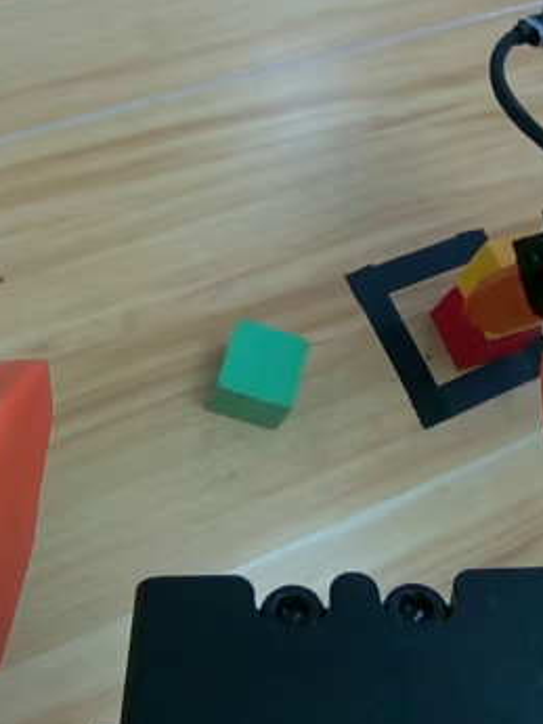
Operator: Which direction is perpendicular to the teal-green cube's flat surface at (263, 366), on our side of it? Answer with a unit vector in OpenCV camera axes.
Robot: (0.18, -0.35, -0.92)
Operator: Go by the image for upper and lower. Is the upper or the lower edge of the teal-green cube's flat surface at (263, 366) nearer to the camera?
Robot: lower
